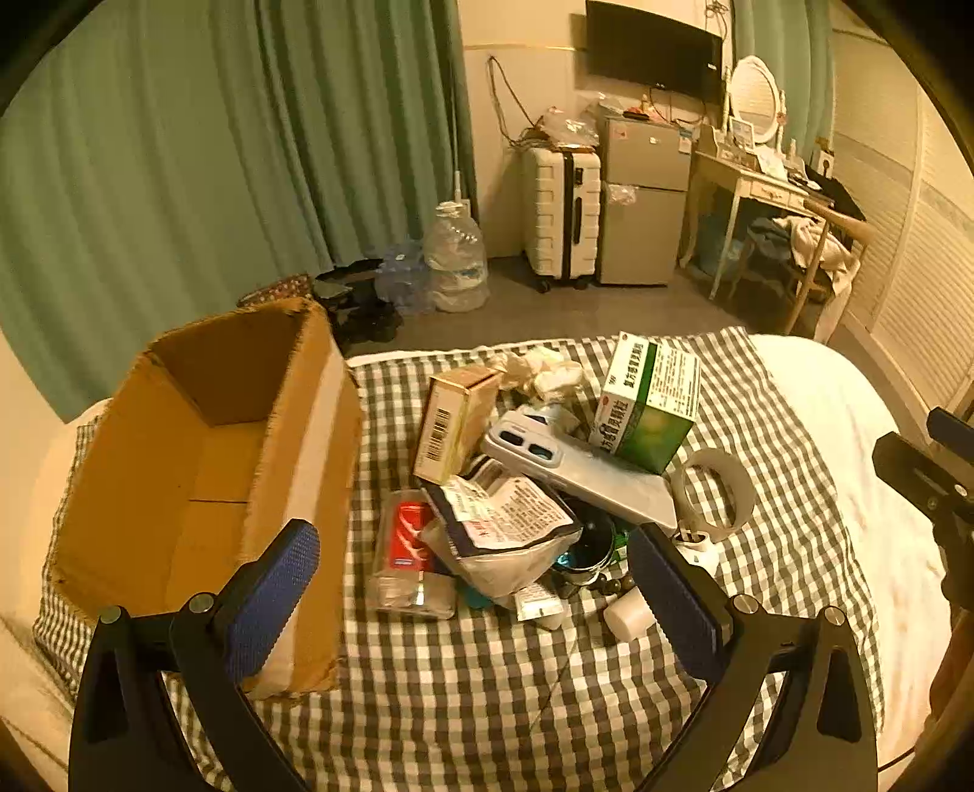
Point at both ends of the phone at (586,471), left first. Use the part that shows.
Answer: (489,425) and (681,518)
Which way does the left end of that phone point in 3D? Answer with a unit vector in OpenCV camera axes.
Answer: x=-0.89, y=-0.42, z=0.18
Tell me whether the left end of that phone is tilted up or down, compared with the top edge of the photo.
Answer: up
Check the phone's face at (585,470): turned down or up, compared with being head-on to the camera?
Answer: up
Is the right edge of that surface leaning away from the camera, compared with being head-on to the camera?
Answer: yes
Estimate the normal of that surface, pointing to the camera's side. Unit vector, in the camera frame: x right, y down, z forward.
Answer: x=0.32, y=-0.83, z=-0.45
